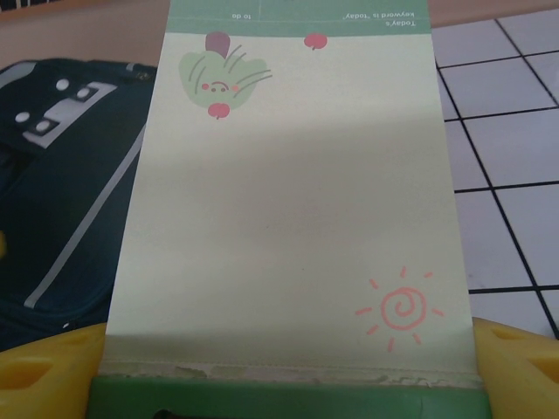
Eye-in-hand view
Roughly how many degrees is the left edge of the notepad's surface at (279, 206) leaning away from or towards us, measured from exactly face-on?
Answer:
3° away
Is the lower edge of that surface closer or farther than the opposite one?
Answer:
Closer
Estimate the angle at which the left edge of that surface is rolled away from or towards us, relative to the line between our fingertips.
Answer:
2° away
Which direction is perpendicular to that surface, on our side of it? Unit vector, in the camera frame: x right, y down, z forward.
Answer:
[-0.05, -0.39, -0.92]
